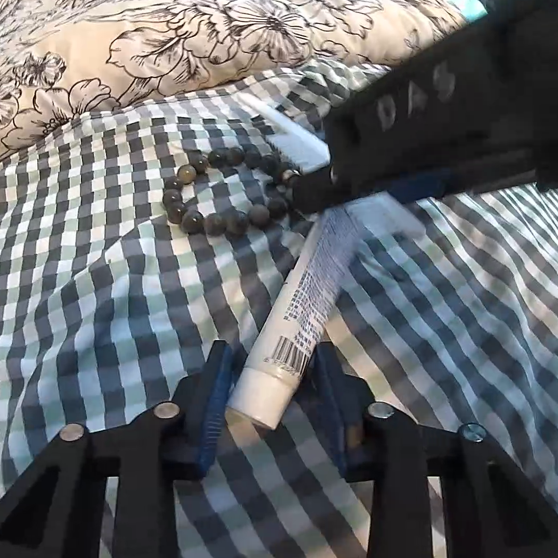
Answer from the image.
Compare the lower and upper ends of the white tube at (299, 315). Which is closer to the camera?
lower
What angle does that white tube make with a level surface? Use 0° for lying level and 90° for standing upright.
1 deg
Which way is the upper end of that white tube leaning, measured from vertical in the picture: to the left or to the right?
right
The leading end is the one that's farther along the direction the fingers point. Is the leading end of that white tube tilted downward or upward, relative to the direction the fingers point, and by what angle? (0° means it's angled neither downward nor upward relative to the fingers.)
37 deg up
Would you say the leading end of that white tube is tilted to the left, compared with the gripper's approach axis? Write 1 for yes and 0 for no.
0
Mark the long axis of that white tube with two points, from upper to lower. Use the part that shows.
(347, 209) and (247, 419)
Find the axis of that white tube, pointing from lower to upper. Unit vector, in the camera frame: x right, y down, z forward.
x=0.40, y=-0.73, z=0.55
